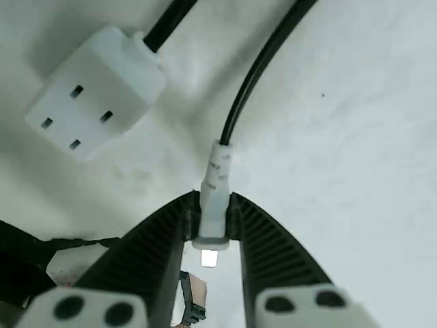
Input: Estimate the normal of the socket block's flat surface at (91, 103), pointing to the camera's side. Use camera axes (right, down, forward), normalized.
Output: [-0.15, 0.53, -0.84]
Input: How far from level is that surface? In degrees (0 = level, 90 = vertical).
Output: 10 degrees
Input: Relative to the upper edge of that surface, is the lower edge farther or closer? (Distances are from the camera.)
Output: farther
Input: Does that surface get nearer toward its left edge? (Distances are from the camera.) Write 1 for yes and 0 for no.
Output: 0
